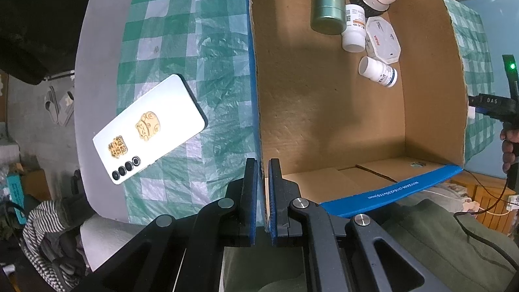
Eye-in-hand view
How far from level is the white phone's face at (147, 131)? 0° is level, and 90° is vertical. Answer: 2 degrees
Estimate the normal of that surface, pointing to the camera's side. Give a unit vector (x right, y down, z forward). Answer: x=0.09, y=0.14, z=-0.99
